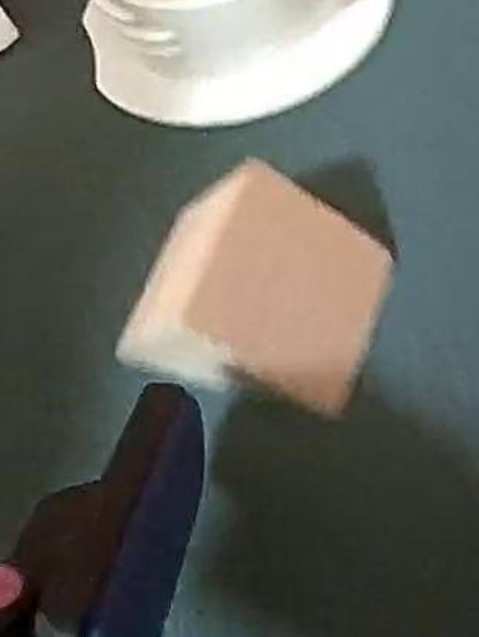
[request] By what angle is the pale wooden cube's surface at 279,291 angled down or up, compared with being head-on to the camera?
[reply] Up by 12 degrees
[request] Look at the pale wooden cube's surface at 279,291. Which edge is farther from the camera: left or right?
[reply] Right
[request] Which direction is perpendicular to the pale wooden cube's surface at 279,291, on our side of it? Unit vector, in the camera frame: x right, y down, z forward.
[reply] x=0.53, y=-0.15, z=-0.83
